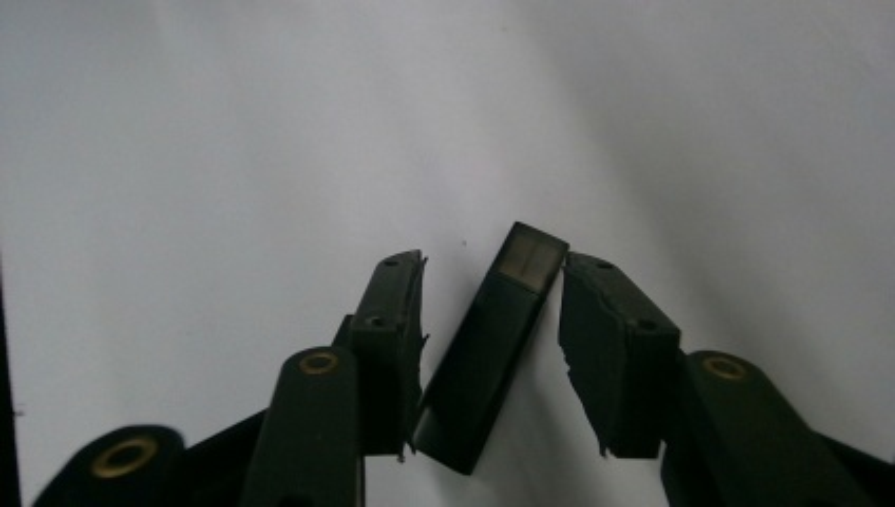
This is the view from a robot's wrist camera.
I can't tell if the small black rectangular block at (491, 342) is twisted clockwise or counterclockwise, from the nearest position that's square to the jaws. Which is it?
CW
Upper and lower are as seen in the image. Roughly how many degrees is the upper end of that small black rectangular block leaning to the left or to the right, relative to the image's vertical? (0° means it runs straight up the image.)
25° right
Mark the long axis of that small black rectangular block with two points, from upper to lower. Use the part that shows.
(541, 231) and (436, 460)
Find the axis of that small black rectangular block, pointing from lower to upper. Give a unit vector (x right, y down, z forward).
[0.44, -0.87, 0.23]
